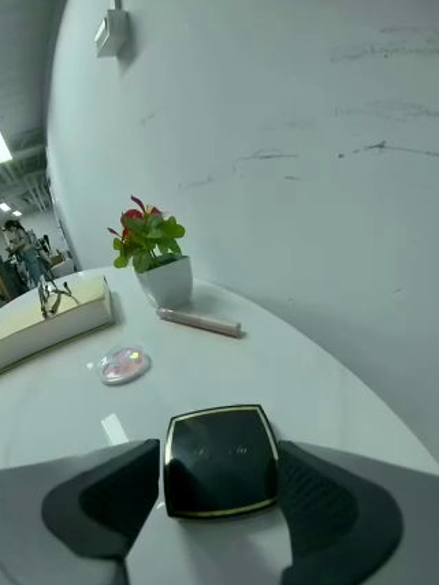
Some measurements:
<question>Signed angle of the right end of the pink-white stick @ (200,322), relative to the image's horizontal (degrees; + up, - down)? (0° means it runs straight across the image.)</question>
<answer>-13</answer>
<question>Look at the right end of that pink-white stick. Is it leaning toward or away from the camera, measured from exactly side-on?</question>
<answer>toward</answer>
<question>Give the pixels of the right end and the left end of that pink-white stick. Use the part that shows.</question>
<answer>(243,332) and (157,313)</answer>
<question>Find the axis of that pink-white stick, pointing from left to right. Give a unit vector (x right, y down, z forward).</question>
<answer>(0.86, 0.11, -0.49)</answer>
